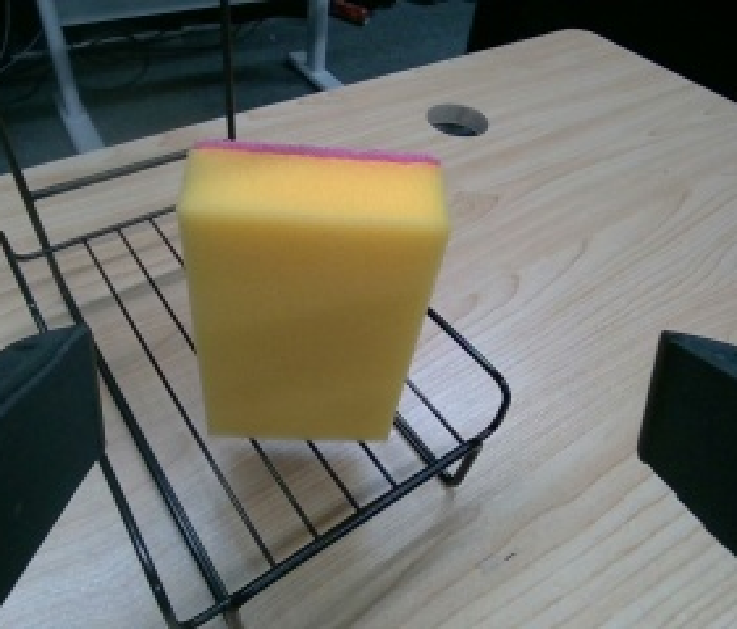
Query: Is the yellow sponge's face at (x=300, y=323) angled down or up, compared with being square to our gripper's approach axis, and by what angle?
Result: Down by 29°
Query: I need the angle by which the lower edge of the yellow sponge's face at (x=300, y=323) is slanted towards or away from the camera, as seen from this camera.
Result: Away by 47°
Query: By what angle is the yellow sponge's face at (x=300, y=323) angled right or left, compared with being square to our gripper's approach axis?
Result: Left by 4°
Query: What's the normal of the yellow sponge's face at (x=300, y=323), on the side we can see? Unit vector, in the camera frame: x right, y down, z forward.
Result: x=0.01, y=0.72, z=-0.69
